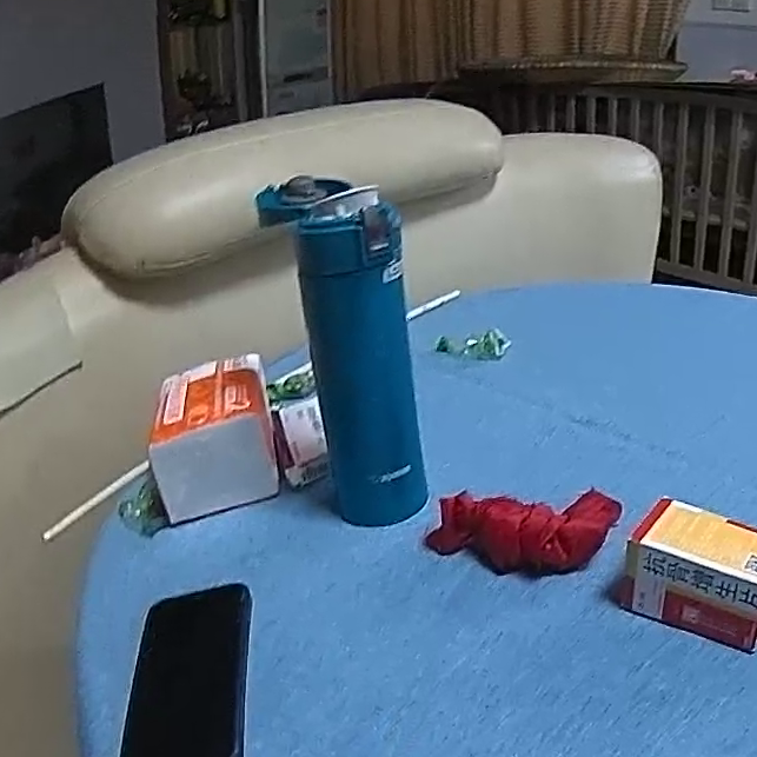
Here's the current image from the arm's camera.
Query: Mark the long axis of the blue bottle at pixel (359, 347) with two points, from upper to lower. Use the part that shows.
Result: (341, 170) and (388, 525)
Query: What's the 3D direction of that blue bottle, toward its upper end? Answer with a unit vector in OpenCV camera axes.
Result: (-0.14, -0.90, -0.41)
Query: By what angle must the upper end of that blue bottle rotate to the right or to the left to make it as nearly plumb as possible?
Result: turn it right by 1°
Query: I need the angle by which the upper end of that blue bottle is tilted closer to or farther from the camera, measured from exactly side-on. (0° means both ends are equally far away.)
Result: closer by 23°
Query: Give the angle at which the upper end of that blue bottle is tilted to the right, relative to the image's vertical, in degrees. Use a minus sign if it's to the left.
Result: -8
